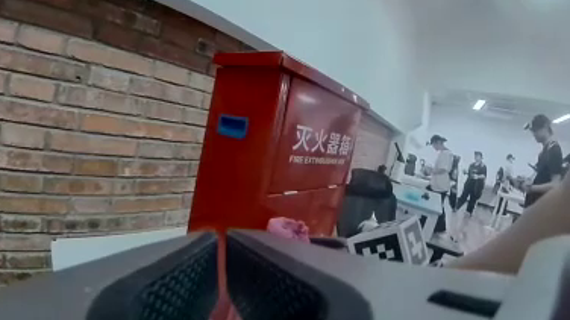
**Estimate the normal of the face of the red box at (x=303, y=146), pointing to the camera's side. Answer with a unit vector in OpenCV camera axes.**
x=0.75, y=0.26, z=-0.60

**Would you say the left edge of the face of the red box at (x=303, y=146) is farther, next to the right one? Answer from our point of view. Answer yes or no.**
no

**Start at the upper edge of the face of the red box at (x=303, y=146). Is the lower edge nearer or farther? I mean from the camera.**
farther

